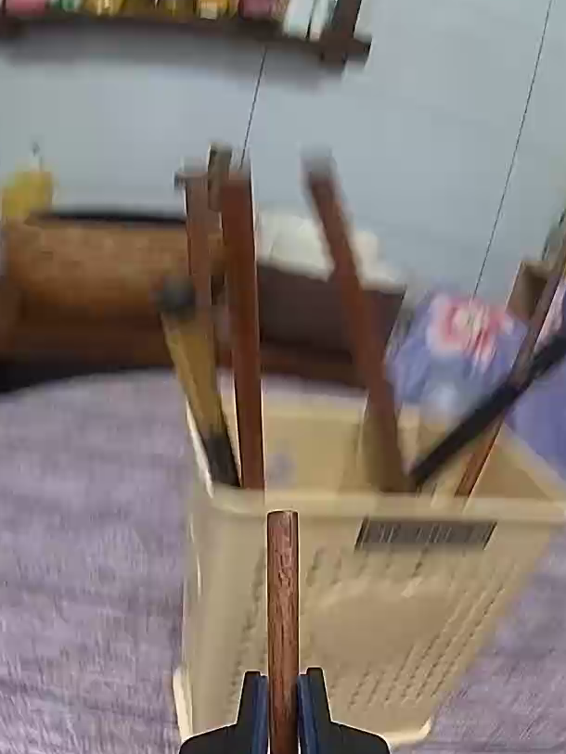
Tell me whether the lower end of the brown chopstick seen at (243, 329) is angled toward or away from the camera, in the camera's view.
Away from the camera.
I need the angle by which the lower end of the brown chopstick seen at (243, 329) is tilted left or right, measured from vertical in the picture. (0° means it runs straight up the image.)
4 degrees right.
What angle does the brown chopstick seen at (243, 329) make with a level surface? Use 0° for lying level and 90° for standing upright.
75 degrees.
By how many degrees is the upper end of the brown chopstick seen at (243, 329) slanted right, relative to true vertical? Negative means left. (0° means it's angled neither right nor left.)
-12
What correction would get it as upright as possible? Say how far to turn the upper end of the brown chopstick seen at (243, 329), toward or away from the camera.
Turn it 9 degrees away from the camera.
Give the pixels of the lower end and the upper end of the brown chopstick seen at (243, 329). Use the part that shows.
(254, 489) and (234, 170)
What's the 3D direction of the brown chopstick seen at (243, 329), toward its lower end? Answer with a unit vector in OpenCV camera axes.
(0.02, 0.87, 0.50)
